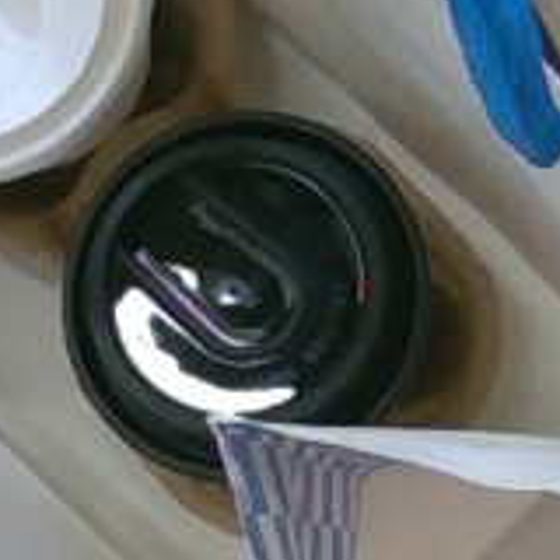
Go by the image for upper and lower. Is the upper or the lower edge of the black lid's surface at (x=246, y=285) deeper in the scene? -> the upper edge
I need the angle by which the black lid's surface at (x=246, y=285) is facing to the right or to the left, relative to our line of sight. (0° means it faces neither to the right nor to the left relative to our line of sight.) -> 6° to the left
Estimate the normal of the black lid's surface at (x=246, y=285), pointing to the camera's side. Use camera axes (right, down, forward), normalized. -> (-0.08, -0.32, -0.95)
